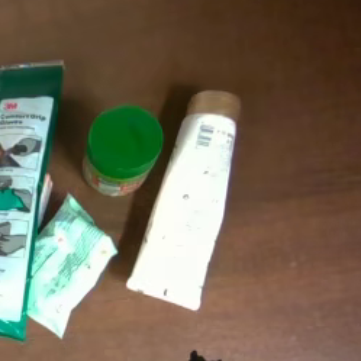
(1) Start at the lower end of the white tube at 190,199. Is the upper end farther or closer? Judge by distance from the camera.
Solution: farther
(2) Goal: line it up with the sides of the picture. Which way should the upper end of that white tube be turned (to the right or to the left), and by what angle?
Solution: turn it 12 degrees left
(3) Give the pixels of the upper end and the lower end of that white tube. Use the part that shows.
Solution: 213,91 and 168,302
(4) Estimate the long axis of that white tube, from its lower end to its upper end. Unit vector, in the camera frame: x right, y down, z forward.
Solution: x=0.17, y=-0.95, z=0.26
